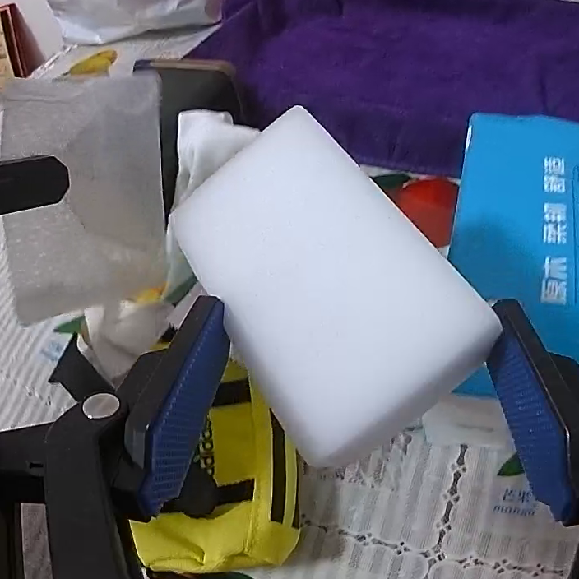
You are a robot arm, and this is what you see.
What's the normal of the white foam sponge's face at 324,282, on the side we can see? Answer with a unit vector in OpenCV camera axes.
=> x=-0.41, y=-0.32, z=-0.85
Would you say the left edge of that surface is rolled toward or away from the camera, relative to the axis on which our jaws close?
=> away
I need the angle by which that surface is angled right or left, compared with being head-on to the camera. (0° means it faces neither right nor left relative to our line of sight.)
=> left by 22°
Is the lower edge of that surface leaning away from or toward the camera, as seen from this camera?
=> toward
